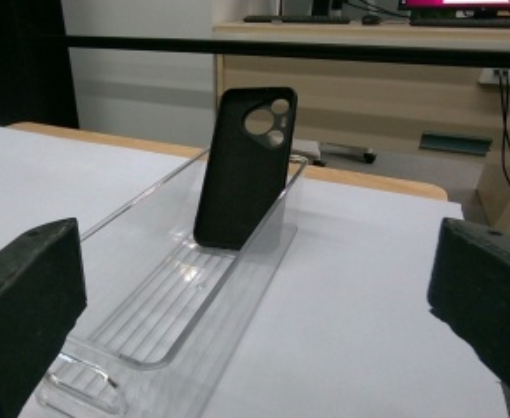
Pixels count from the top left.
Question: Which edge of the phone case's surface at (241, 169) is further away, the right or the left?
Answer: left

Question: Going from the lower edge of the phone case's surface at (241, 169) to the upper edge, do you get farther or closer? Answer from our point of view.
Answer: farther

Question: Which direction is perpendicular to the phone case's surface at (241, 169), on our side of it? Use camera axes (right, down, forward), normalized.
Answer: (-0.14, -0.31, -0.94)

